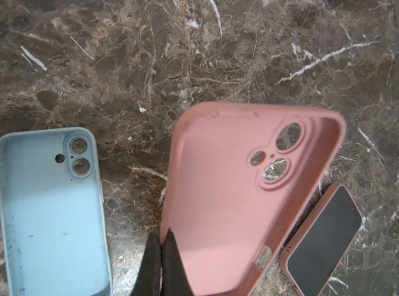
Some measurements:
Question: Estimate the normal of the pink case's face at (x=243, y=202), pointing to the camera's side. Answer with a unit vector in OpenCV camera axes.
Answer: x=0.29, y=0.45, z=-0.84

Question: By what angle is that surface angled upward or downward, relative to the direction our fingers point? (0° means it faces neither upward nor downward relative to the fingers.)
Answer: 0 degrees

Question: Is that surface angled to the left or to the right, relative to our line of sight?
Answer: to the right

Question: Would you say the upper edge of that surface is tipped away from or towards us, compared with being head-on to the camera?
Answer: towards us

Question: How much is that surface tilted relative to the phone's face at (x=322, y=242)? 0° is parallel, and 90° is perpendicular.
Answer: 31 degrees

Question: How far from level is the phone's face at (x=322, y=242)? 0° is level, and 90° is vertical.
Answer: 1 degree

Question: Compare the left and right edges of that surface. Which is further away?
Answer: the right edge

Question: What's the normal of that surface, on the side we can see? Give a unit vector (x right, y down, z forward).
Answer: x=0.48, y=-0.05, z=-0.87

